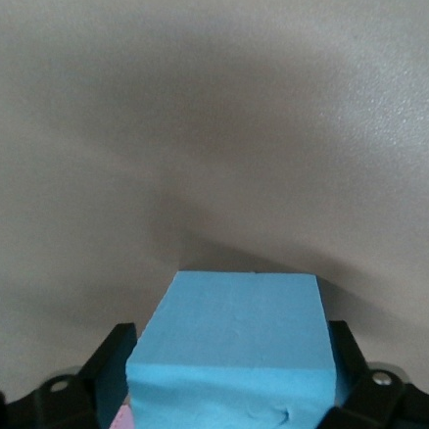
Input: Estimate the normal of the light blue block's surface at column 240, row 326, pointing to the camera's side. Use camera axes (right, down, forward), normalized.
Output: [-0.03, -0.95, -0.32]
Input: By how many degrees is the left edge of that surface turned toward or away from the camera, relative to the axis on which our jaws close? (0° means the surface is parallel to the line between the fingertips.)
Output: 1° toward
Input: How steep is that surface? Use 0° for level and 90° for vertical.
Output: 89°
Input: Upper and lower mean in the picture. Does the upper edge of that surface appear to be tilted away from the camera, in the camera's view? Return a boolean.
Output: true
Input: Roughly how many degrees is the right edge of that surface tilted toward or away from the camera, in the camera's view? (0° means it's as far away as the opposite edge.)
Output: 1° toward
